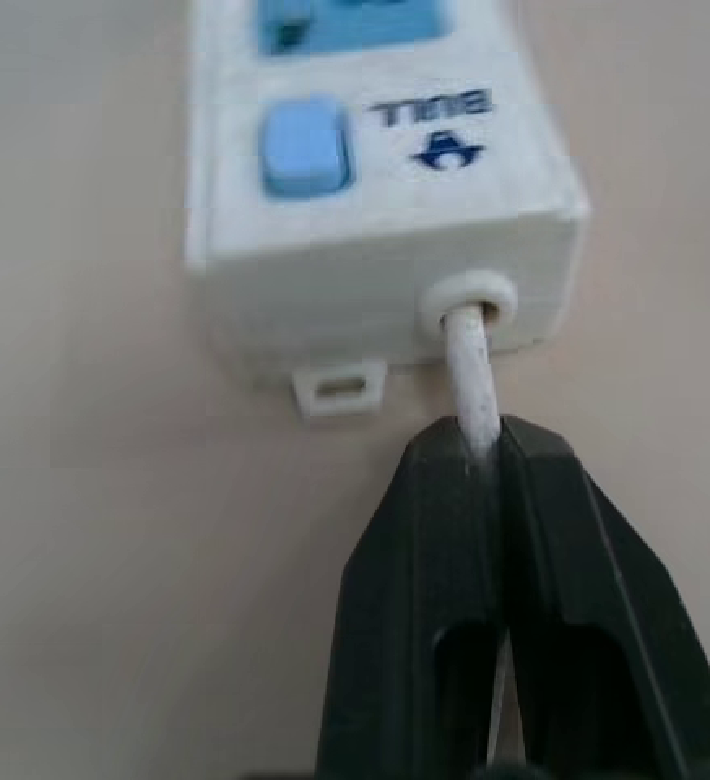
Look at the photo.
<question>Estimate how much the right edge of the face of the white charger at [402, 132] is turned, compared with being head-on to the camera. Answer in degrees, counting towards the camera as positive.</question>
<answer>6</answer>
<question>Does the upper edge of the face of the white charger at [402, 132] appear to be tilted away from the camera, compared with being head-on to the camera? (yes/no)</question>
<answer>yes</answer>
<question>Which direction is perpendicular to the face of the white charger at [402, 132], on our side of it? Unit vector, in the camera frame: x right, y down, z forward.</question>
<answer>[-0.13, -0.49, -0.86]</answer>
